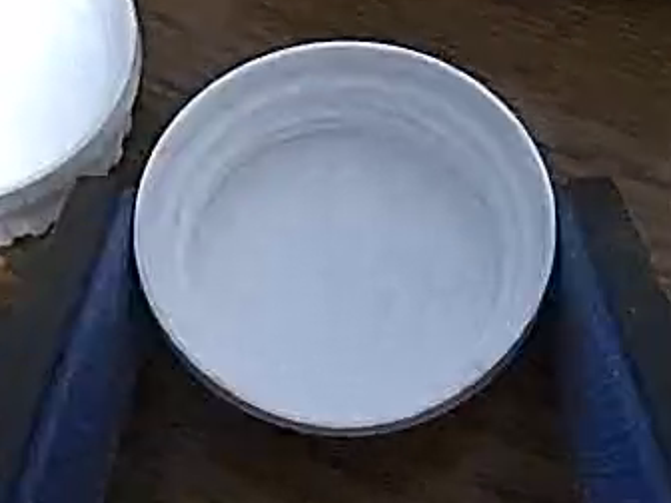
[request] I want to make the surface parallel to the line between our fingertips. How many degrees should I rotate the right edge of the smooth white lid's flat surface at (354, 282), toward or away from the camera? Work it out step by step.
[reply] Normal (right, down, forward): (-0.05, -0.37, -0.93)
Line between the fingertips: (1.00, 0.00, -0.01)
Result: turn it away from the camera by 3°
